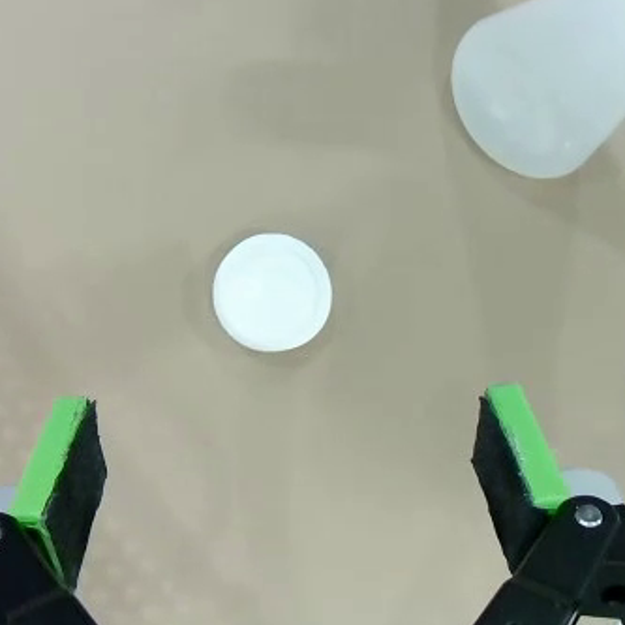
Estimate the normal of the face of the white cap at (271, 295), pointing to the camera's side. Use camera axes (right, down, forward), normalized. x=0.42, y=-0.17, z=-0.89
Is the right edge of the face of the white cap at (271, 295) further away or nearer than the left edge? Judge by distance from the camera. Further away
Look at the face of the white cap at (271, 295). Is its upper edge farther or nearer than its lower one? Farther
